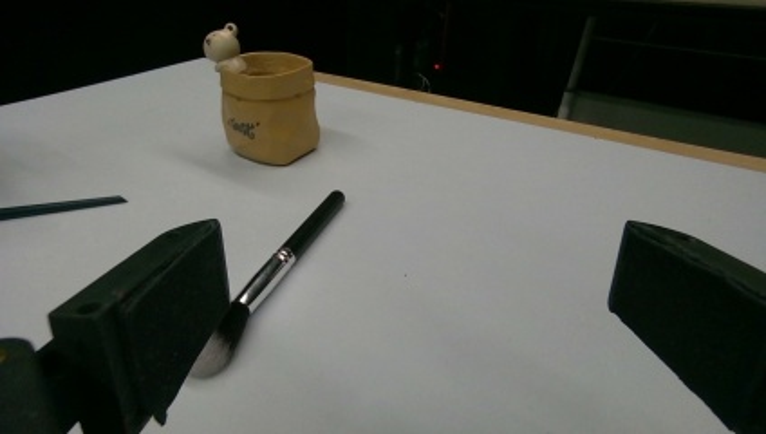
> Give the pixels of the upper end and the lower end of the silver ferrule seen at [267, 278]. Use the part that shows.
[290, 250] and [243, 306]
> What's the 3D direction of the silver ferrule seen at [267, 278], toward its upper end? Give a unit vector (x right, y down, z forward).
x=0.32, y=-0.53, z=0.79
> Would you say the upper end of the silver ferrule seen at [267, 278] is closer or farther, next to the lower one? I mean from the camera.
Farther
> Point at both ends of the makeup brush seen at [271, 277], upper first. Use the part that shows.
[339, 192] and [193, 376]
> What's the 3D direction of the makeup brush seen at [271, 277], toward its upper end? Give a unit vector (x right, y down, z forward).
x=0.28, y=-0.52, z=0.81
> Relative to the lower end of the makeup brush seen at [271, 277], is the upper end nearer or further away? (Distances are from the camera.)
Further away
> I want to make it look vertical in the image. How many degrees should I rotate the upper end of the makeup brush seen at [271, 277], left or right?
Turn it left by 38 degrees
